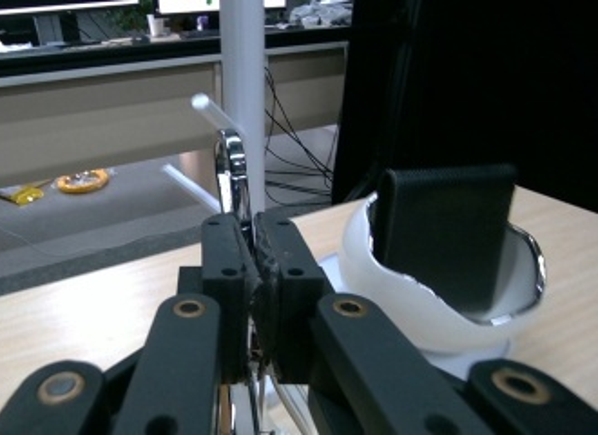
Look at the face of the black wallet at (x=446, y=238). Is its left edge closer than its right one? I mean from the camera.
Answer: Yes
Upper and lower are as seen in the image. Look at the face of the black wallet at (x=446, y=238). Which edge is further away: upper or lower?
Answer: The lower edge
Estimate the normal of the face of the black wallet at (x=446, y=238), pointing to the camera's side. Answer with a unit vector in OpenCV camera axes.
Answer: [0.34, 0.23, -0.91]
